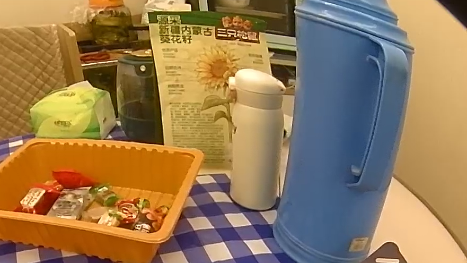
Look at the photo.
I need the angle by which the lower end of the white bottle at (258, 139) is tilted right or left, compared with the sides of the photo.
left by 4°
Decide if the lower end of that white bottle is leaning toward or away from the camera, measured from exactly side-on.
away
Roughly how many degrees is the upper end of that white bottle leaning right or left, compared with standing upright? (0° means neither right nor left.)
0°
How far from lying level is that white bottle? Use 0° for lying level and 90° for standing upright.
88°
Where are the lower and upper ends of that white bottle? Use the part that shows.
(250, 209) and (261, 70)
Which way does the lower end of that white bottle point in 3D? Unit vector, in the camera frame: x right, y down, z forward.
(-0.09, 0.94, 0.34)
